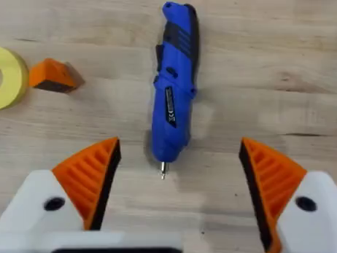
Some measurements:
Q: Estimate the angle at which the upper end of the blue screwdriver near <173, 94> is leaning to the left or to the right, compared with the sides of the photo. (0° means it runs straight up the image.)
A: 8 degrees to the right
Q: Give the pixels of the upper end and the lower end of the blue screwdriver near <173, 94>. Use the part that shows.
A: <186, 4> and <161, 178>
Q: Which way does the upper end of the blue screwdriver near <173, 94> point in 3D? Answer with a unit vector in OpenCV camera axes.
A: [0.14, -0.99, -0.01]
